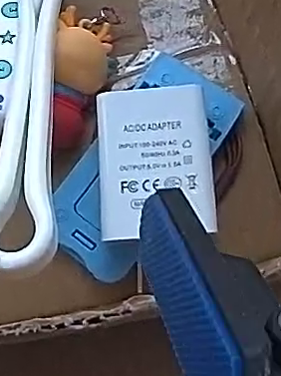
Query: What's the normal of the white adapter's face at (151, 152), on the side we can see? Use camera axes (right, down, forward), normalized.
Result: [-0.01, -0.17, -0.98]
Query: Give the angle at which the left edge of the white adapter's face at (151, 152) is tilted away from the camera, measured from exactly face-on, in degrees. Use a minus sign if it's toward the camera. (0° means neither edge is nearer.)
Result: 0
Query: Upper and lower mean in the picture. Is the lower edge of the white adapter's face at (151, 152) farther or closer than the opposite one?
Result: closer
